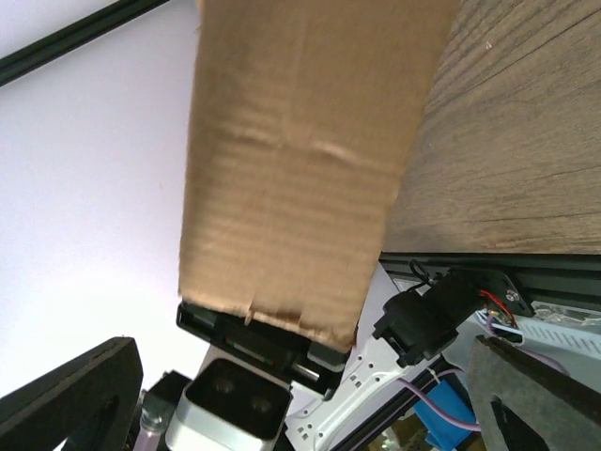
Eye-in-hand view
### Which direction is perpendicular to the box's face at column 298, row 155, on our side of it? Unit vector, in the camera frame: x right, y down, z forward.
[-0.06, 0.33, -0.94]

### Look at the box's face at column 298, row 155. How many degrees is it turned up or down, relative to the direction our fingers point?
6° up

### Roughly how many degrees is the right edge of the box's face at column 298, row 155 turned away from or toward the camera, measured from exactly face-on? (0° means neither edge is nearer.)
4° toward the camera

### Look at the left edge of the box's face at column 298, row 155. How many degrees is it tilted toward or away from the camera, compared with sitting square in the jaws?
3° away from the camera

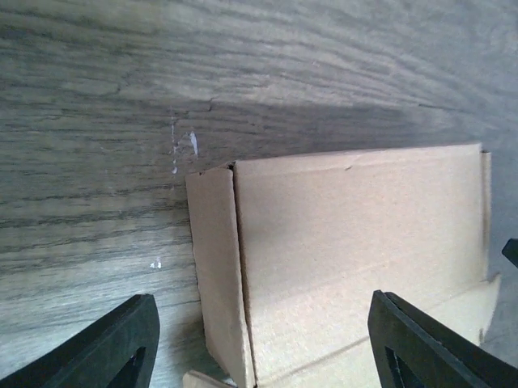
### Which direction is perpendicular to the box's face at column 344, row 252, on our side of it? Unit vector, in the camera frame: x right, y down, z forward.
[0.47, 0.03, -0.88]

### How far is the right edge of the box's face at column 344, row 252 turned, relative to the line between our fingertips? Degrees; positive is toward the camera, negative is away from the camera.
-29

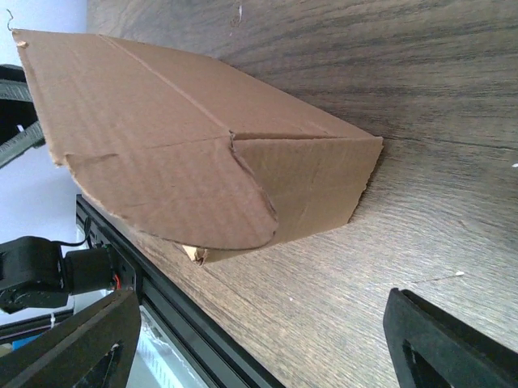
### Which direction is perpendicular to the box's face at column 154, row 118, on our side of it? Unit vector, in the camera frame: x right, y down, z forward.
[0.22, -0.82, -0.53]

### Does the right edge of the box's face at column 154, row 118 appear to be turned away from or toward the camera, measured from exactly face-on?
Away from the camera

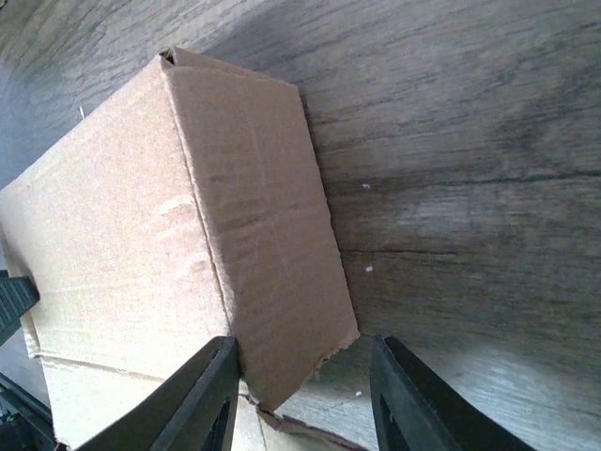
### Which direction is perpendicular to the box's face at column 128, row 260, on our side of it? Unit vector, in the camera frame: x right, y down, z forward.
[-0.60, 0.20, -0.78]

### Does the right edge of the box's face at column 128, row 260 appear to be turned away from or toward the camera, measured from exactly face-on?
Toward the camera

